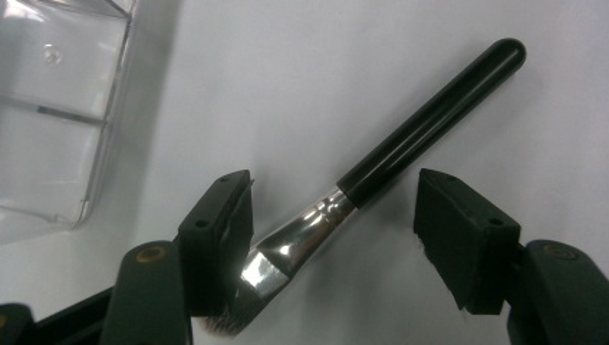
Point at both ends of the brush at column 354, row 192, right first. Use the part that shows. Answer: column 517, row 41 and column 205, row 328
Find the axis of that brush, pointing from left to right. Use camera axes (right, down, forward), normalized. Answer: (0.73, -0.68, -0.05)
